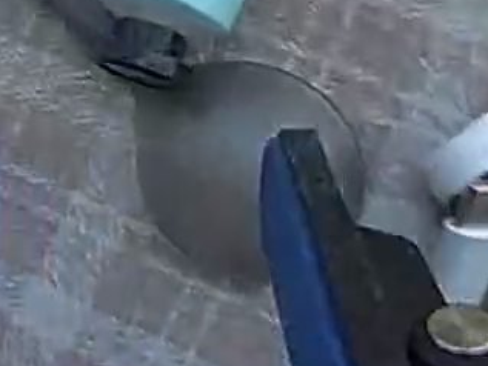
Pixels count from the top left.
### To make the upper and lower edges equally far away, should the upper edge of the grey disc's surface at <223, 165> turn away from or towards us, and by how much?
turn it 4° away from us

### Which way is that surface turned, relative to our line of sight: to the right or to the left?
to the left

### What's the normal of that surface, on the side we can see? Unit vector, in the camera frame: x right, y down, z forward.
x=-0.14, y=0.08, z=-0.99

